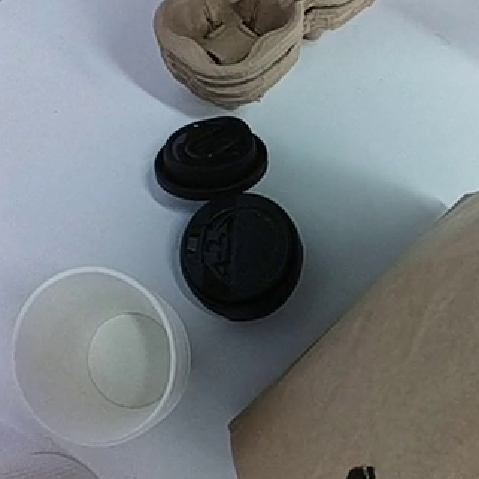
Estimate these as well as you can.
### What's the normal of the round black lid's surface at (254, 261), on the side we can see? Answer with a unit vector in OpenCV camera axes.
(-0.09, -0.29, -0.95)

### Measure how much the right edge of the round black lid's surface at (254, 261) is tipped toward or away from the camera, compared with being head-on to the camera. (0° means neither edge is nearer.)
4° toward

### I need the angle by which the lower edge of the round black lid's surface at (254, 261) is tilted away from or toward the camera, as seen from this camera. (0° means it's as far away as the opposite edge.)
14° toward

